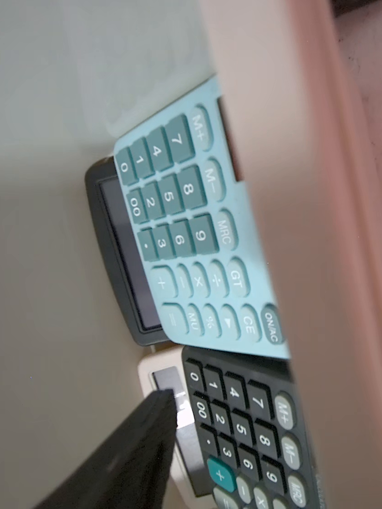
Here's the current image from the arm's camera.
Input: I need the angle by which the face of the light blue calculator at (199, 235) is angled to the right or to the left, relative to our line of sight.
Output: 47 degrees left
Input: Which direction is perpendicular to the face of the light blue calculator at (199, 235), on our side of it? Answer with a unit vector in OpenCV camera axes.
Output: [-0.73, 0.27, -0.63]
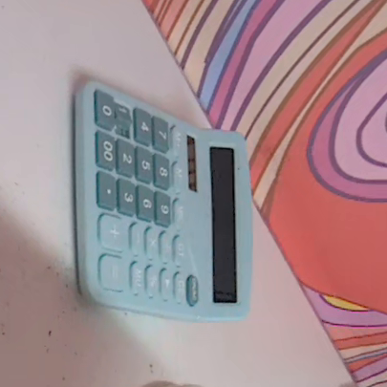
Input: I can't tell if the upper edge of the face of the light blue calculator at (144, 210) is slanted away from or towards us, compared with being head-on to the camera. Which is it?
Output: Away
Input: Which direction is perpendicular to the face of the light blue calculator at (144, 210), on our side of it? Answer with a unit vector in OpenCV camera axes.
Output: [0.80, -0.27, -0.53]
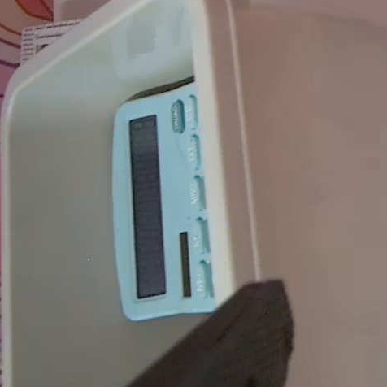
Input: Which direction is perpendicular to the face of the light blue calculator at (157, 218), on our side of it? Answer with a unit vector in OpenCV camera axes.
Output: [-0.71, 0.11, -0.69]
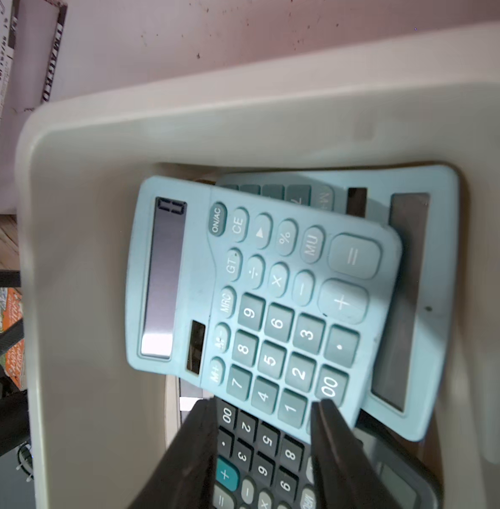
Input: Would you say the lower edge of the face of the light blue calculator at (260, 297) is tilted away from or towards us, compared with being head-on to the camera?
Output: Away
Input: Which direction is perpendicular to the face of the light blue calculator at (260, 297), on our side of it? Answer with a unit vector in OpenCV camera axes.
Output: [-0.48, 0.10, -0.87]
